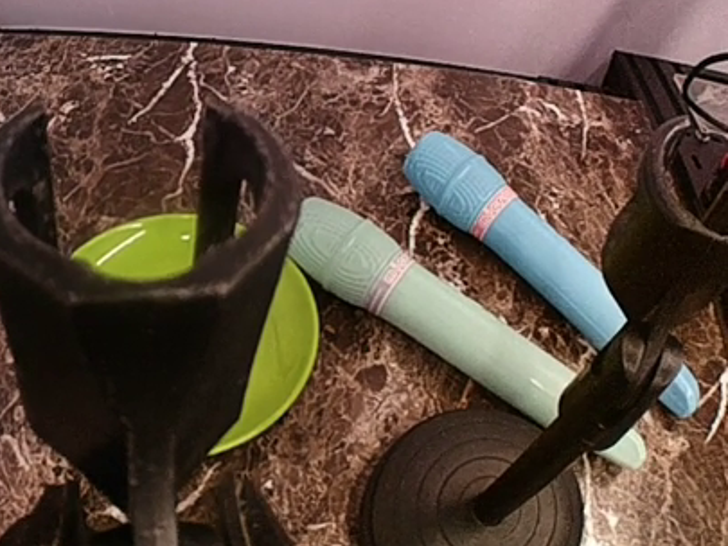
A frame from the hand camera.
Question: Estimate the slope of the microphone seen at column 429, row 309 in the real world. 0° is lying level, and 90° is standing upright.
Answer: 5 deg.

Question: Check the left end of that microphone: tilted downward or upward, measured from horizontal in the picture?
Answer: Upward.

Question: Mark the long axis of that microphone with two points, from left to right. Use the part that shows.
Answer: column 294, row 216 and column 563, row 405

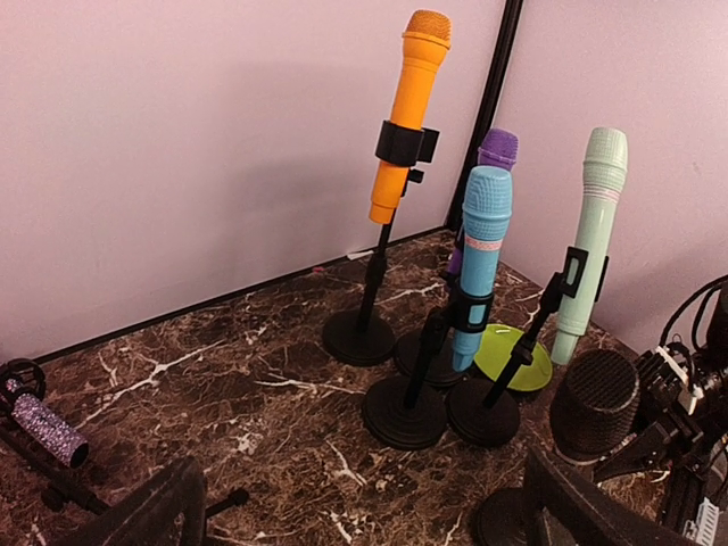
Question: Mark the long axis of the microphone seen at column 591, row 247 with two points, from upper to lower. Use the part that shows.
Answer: column 608, row 127 and column 560, row 364

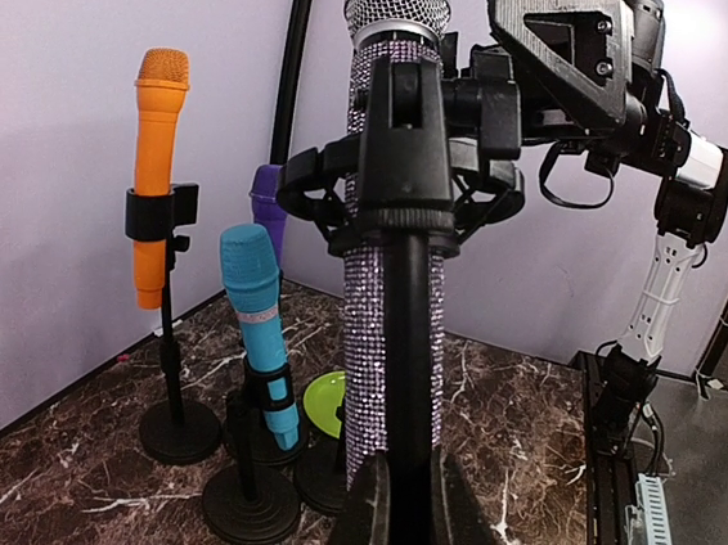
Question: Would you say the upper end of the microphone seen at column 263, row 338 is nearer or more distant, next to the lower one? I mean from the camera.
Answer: Nearer.

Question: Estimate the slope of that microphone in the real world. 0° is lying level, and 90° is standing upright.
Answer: 78 deg.

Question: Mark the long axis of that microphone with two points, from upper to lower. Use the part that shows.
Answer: column 241, row 225 and column 292, row 449

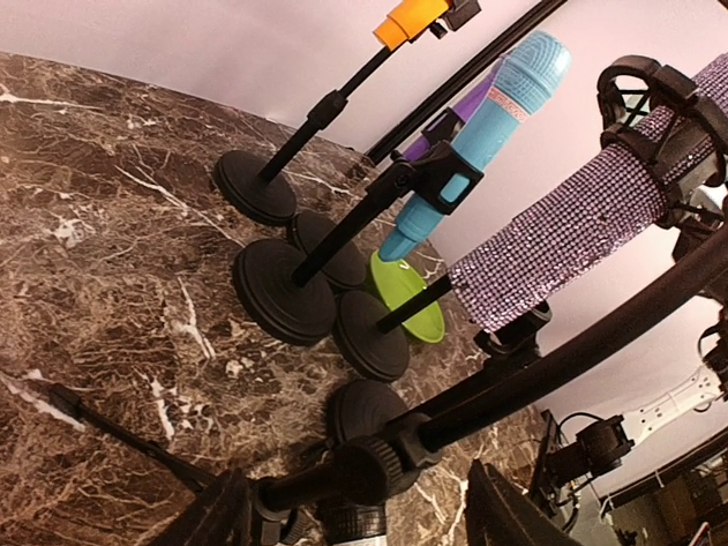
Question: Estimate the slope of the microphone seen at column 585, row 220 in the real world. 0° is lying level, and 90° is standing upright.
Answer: 89 deg.

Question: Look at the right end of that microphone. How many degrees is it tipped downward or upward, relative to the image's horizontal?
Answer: Upward by 37 deg.

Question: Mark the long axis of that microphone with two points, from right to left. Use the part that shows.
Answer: column 702, row 125 and column 464, row 306

